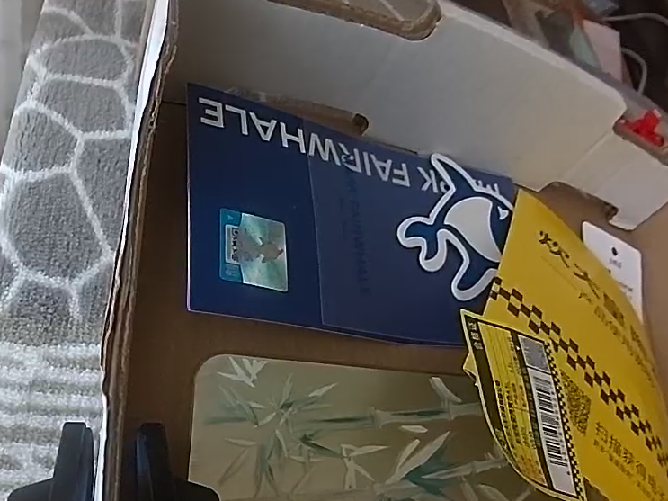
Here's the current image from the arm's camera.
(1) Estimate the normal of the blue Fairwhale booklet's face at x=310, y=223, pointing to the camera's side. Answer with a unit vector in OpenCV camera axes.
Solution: x=0.53, y=-0.38, z=-0.76
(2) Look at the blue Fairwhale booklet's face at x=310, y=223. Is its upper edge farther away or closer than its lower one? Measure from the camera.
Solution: farther away
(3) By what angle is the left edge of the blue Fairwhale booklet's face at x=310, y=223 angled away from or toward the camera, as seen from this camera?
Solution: toward the camera by 33°
